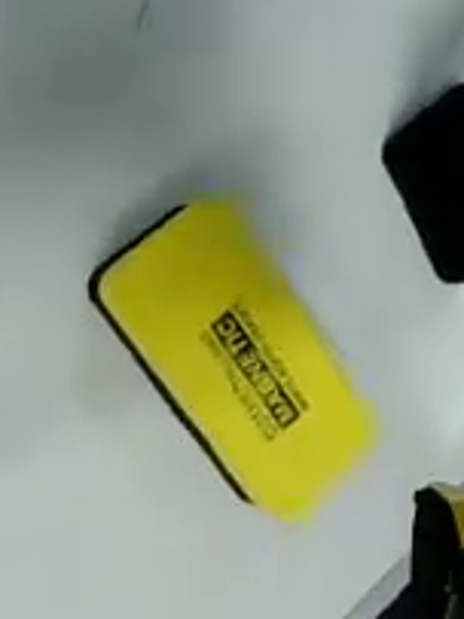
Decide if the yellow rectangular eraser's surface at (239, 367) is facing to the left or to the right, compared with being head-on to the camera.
Right
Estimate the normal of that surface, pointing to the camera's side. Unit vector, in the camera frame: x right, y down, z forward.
[0.41, 0.01, -0.91]
